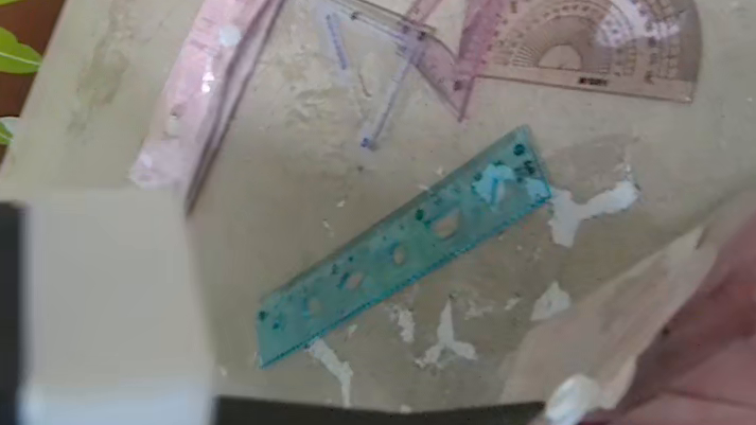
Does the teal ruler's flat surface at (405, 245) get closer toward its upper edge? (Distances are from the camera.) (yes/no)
no
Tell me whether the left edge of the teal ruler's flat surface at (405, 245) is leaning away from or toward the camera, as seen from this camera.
away
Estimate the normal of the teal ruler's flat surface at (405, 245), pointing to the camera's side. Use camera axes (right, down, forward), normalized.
(-0.64, -0.22, -0.73)
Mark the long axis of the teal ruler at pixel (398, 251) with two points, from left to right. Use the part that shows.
(250, 344) and (545, 157)
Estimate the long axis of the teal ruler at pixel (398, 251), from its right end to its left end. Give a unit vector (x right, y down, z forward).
(-0.73, 0.47, 0.50)
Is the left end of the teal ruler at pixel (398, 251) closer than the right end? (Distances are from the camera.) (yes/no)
no
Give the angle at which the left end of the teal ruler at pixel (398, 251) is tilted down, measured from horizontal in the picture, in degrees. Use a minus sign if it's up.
32
